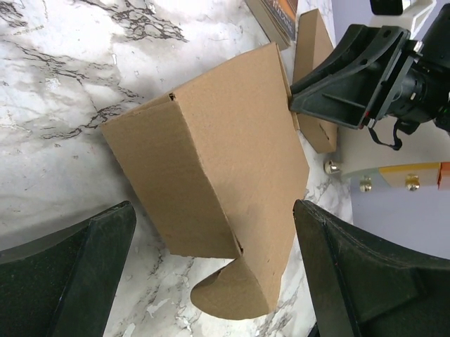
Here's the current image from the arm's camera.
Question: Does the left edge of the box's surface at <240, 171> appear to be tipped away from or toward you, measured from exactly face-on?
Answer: toward

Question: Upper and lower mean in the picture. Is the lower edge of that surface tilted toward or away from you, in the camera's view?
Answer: toward

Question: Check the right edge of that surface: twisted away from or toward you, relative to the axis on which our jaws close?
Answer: away

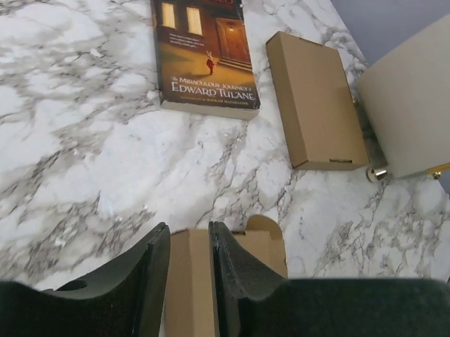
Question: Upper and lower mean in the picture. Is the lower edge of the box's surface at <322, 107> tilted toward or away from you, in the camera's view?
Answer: toward

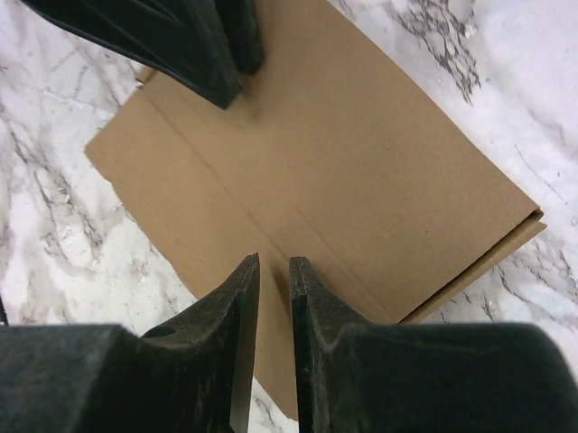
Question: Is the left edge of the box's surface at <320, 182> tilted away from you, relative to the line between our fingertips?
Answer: yes

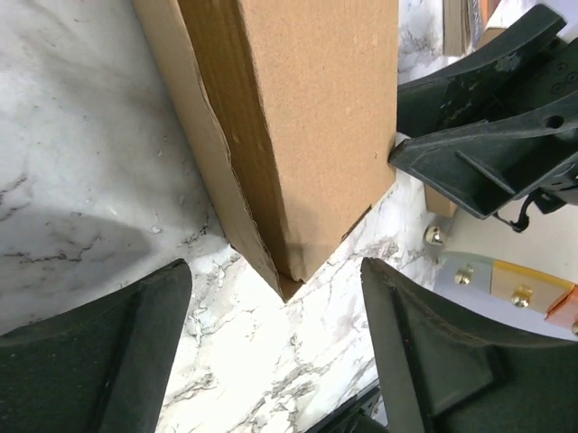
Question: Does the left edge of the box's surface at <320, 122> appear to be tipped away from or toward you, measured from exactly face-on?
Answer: toward

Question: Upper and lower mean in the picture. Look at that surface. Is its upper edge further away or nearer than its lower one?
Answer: nearer

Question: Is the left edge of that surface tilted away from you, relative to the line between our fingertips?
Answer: no

